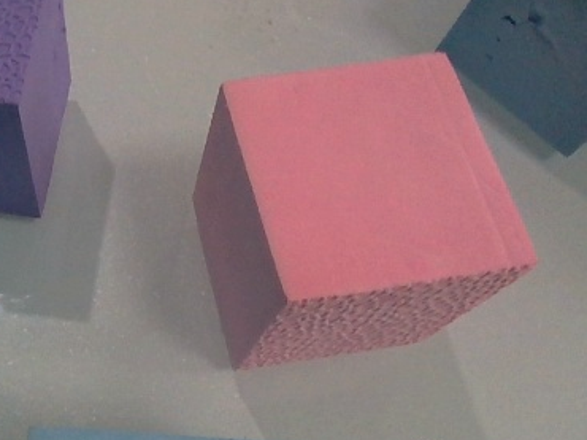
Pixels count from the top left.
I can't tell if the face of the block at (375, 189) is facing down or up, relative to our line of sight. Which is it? up
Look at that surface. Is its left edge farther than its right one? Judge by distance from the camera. no
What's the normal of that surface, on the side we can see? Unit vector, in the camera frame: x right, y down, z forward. (0.24, -0.47, -0.85)
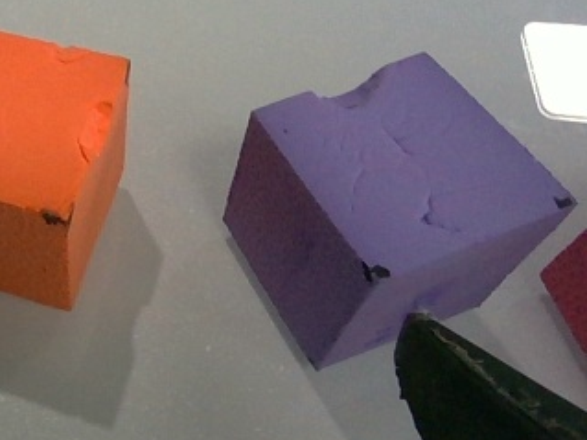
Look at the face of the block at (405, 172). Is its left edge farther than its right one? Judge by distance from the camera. no
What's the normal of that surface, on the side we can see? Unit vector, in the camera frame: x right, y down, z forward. (0.18, -0.53, -0.83)
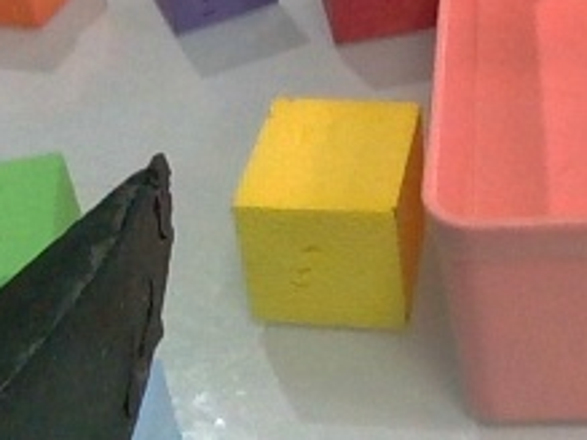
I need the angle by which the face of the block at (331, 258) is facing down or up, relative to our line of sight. 48° down
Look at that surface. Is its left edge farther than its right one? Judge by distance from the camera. yes
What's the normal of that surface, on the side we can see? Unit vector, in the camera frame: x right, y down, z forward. (-0.22, 0.71, -0.68)
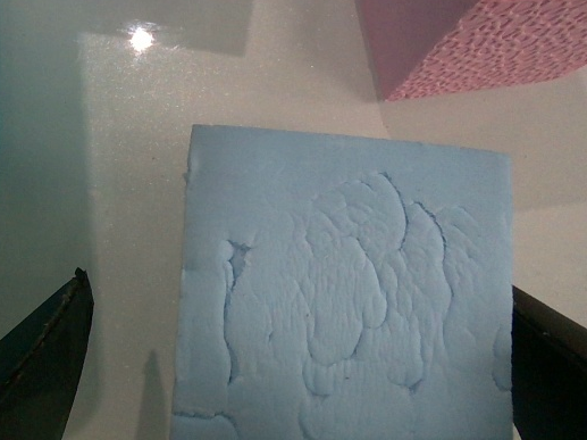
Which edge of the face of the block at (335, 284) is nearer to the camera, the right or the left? the left edge
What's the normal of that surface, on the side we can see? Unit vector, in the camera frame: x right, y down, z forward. (0.15, -0.08, -0.99)
